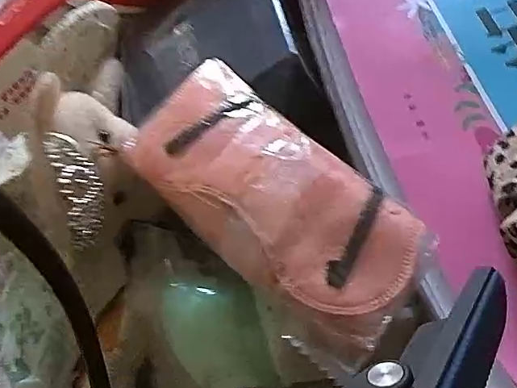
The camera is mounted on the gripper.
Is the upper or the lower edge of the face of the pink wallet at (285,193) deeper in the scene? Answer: Upper
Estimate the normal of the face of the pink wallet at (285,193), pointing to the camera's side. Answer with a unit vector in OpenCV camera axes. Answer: [-0.12, -0.38, -0.92]
